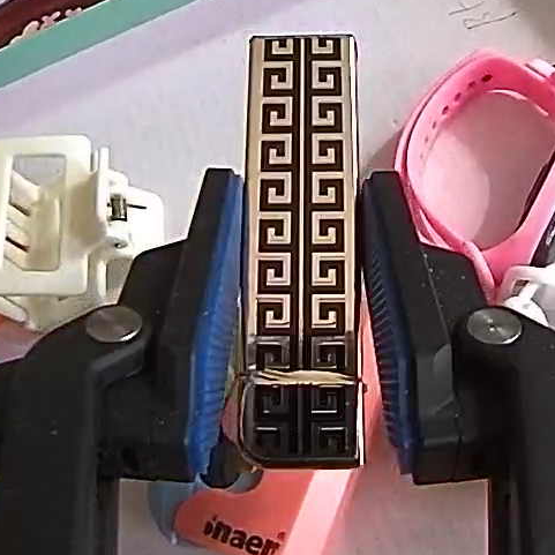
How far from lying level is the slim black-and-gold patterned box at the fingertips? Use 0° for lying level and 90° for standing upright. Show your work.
Ends: upper (308, 33); lower (295, 477)
Axis, lower to upper (right, down, forward): x=0.04, y=-0.99, z=0.16
Up: x=-0.28, y=-0.36, z=-0.89
Result: 12 degrees
